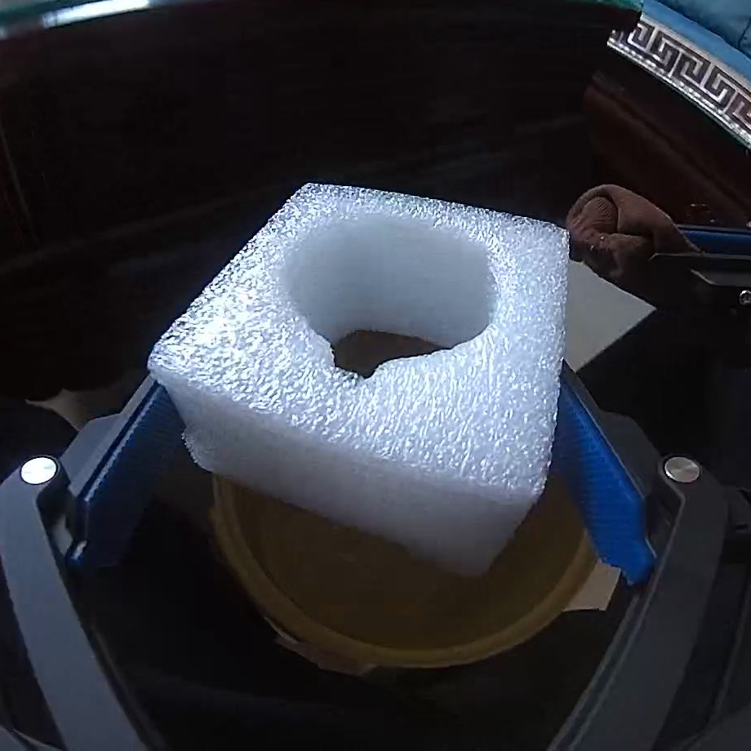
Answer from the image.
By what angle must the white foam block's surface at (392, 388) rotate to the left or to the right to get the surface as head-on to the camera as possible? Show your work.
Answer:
Normal (right, down, forward): (0.03, -0.62, -0.78)
Result: Turn it 4° to the left.
